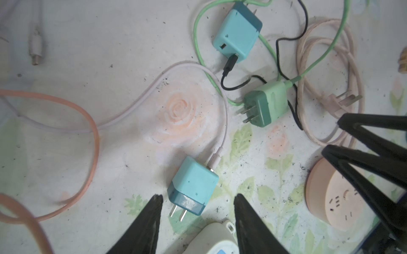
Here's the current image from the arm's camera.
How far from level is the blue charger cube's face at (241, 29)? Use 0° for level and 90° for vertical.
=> 3°
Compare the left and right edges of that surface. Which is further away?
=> the right edge
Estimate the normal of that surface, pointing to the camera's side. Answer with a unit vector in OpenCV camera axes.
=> [0.29, 0.10, -0.95]
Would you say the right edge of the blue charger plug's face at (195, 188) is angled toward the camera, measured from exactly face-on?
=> no
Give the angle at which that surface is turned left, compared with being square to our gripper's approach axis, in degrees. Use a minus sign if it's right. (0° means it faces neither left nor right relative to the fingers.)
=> -19
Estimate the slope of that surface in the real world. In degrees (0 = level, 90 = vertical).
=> 1°
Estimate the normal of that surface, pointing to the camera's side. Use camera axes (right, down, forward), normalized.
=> [0.34, 0.07, -0.94]
